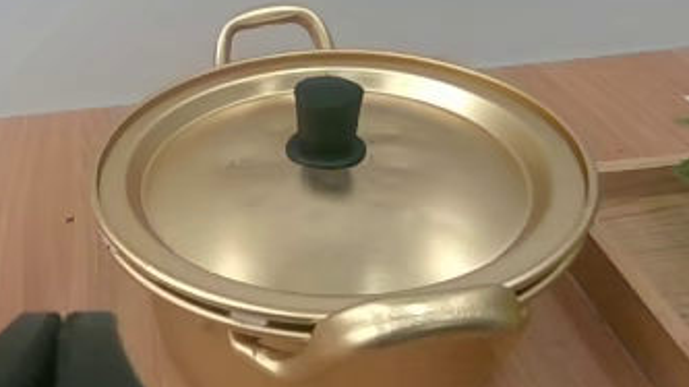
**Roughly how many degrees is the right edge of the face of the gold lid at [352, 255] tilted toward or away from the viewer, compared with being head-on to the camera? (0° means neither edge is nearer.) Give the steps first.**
Normal (right, down, forward): [0.00, -0.83, -0.56]
Result: away from the viewer by 1°

